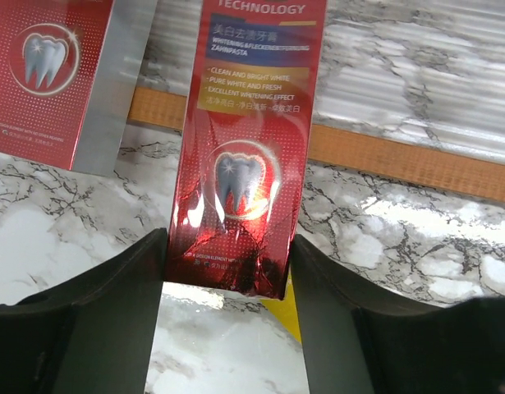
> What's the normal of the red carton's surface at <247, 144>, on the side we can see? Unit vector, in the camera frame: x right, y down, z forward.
[-0.02, -0.01, -1.00]
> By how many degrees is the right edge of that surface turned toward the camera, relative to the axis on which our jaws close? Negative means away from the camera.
3
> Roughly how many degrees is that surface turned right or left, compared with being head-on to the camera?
2° left
